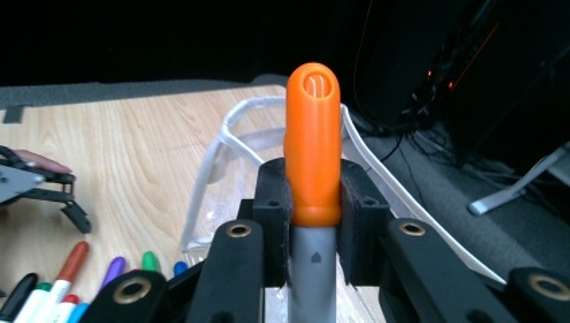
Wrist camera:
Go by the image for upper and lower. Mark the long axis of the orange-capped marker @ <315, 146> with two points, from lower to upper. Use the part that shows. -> <316, 226> and <313, 63>
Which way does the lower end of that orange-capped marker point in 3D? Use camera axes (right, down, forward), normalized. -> (0.02, 1.00, -0.01)
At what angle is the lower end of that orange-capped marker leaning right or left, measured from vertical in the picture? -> 1° right.
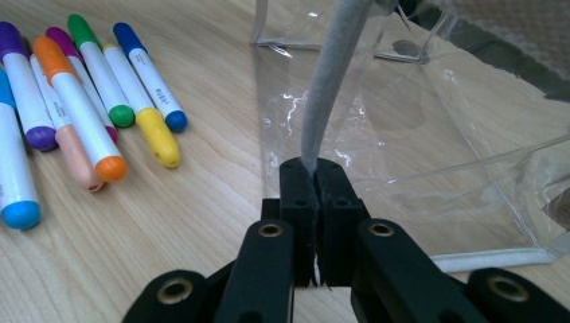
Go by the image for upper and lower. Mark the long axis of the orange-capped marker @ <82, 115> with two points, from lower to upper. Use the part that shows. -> <117, 180> and <40, 37>
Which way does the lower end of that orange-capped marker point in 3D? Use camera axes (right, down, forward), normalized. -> (0.62, 0.67, -0.41)
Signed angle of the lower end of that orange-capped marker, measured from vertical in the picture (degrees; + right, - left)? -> 28
